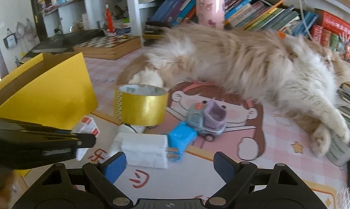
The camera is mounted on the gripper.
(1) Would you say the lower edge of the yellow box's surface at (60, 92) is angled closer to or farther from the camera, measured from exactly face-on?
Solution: Farther.
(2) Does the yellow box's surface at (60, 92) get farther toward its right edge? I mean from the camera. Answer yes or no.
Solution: Yes.
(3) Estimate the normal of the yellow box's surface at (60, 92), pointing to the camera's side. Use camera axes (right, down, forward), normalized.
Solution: [0.88, 0.26, -0.39]
